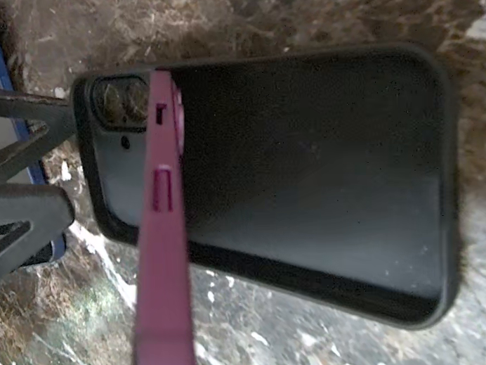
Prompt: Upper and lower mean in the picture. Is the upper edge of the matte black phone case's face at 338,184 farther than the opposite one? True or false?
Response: false

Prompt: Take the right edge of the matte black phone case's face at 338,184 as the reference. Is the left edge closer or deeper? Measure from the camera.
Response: deeper

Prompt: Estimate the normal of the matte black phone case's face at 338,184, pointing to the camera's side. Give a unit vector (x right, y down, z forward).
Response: [-0.53, 0.28, -0.80]

